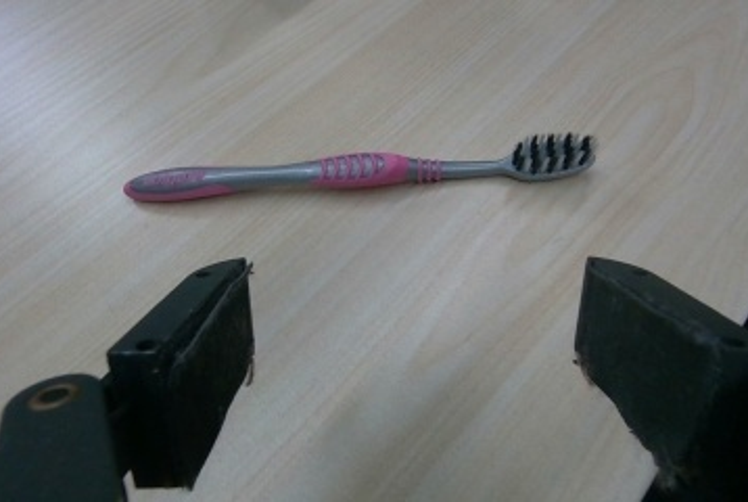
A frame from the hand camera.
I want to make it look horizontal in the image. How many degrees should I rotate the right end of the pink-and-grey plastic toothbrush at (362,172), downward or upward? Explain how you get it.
Ends: right (594,159); left (123,186)
Result: Turn it 3 deg downward
